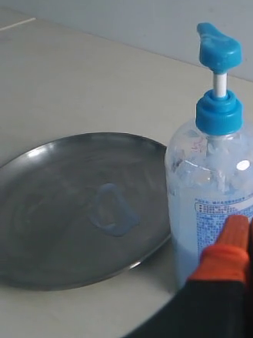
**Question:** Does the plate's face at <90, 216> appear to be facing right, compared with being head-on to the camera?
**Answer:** No

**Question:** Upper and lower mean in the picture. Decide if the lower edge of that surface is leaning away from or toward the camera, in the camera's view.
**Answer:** Toward the camera

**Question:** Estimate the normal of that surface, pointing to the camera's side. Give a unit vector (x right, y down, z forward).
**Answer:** x=-0.13, y=-0.74, z=-0.66

